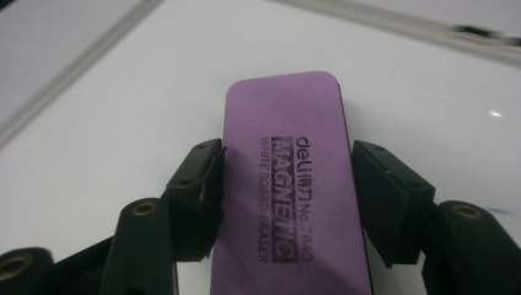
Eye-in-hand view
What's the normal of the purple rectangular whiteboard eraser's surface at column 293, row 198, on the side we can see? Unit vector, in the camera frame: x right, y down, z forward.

x=-0.16, y=-0.40, z=-0.90

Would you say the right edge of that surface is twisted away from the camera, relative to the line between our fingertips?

No

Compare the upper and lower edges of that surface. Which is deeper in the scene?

The upper edge

